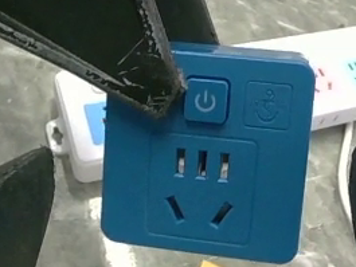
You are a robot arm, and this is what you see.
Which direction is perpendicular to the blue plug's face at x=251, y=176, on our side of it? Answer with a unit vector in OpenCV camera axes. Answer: x=-0.17, y=0.18, z=-0.97
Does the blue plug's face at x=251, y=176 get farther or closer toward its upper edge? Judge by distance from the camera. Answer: Closer
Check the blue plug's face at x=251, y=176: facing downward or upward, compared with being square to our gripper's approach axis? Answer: Up
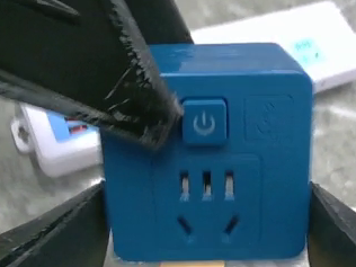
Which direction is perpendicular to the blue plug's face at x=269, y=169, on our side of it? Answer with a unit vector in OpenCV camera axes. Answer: x=-0.05, y=0.30, z=-0.95
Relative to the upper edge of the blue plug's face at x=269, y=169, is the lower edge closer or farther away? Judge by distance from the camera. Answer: Farther away
